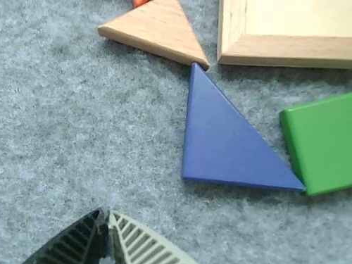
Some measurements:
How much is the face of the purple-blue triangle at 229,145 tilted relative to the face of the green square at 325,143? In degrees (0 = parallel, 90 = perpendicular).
4 degrees

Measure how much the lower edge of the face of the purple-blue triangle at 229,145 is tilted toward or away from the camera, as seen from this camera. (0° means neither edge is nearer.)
10 degrees toward

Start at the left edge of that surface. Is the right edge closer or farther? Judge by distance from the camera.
farther

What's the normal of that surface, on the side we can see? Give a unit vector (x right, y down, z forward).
x=0.09, y=-0.20, z=-0.98

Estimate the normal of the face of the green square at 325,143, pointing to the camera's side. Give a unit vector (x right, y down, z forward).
x=0.03, y=-0.18, z=-0.98

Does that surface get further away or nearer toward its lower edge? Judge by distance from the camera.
nearer

